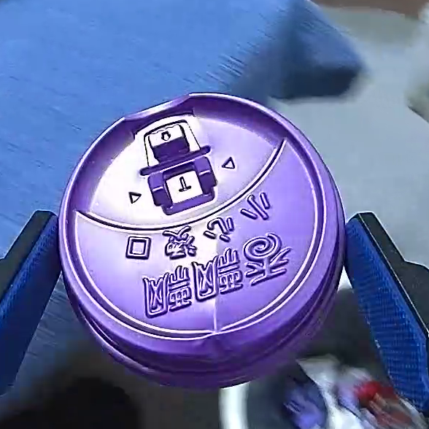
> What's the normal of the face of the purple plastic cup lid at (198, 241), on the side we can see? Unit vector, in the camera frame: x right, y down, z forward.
x=-0.09, y=-0.43, z=-0.90
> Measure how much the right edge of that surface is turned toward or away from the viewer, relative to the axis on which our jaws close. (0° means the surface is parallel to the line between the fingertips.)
7 deg toward
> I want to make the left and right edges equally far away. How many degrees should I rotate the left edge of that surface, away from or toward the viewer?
turn it 8 deg toward the viewer
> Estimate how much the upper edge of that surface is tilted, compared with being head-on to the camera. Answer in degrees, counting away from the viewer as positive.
22
